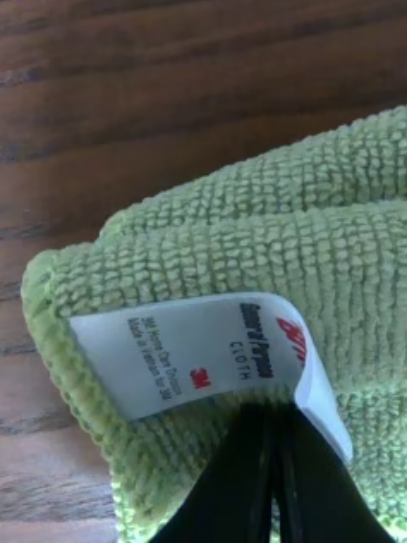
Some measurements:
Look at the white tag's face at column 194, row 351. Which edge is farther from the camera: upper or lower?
the lower edge
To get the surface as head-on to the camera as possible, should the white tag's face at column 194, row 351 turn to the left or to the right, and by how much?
turn it to the right by 4°
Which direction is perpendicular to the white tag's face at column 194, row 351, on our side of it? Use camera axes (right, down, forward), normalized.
[-0.04, 0.58, -0.81]
